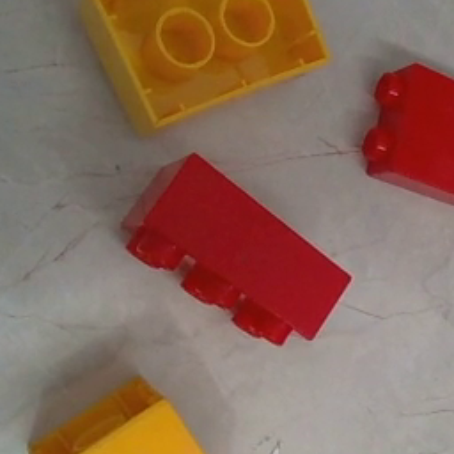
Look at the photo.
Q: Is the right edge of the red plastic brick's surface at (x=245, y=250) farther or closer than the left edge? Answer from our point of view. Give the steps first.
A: Normal (right, down, forward): [0.28, -0.02, -0.96]
Result: Farther
